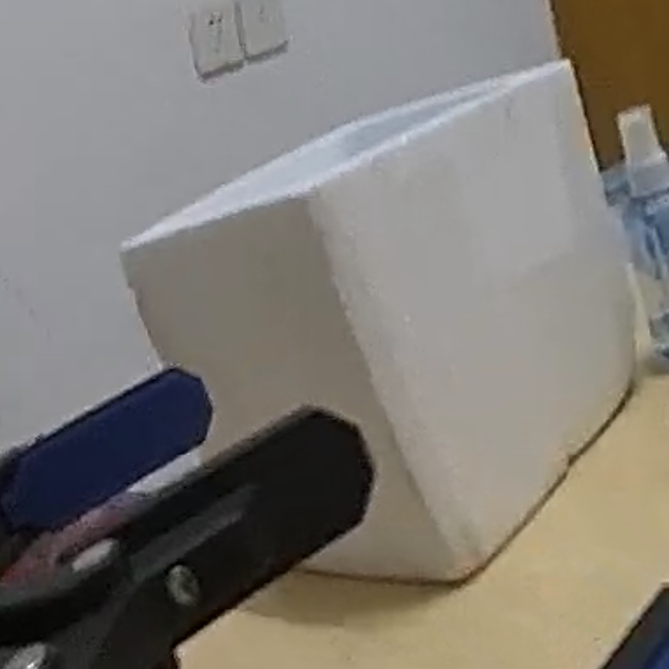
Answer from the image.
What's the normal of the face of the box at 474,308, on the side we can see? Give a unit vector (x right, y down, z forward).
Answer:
(0.62, -0.07, -0.78)
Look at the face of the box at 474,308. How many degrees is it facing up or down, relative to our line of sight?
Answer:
7° up
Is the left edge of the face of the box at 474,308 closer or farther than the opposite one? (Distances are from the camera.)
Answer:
Closer
